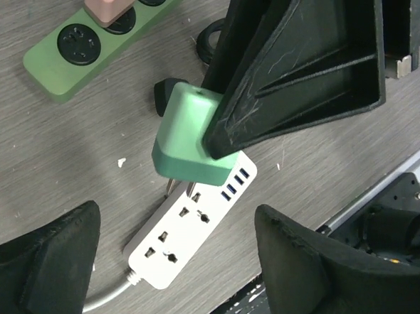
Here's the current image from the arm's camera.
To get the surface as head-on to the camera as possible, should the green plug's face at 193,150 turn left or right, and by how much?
Turn it 14 deg left

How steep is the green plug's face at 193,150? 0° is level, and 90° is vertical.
31 deg

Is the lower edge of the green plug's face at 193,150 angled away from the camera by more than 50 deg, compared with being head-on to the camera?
No

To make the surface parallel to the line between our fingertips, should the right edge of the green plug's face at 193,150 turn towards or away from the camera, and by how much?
Turn it 10 deg towards the camera

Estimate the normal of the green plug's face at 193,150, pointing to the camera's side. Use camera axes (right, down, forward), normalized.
x=0.25, y=0.45, z=-0.85

